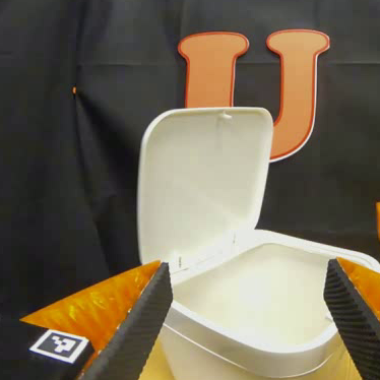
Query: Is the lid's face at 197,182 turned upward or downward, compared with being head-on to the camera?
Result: Down
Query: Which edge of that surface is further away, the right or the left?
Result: Right
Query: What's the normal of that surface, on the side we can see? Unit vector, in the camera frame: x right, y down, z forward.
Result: (0.71, 0.32, -0.63)
